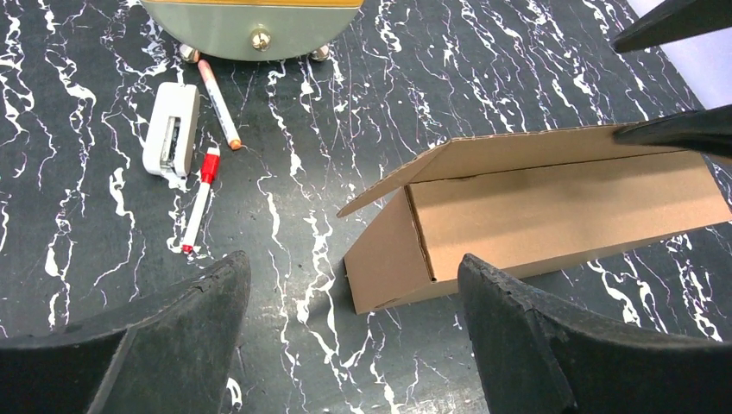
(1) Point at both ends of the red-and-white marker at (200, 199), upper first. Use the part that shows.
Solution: (215, 147) and (186, 252)
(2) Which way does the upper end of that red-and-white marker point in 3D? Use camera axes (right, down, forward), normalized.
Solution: [0.10, -0.93, 0.36]
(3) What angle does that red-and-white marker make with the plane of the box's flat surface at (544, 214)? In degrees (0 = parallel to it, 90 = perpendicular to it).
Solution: 0°
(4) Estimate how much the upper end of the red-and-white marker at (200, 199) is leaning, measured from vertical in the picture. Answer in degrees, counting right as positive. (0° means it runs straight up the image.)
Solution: 16
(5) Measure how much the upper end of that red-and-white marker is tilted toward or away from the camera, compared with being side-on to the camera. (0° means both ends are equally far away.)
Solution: away by 18°
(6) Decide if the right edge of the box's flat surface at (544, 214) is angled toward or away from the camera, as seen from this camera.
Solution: away
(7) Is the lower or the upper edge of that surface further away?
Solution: upper
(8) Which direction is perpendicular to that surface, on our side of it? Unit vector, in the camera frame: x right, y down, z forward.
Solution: [0.25, -0.33, -0.91]
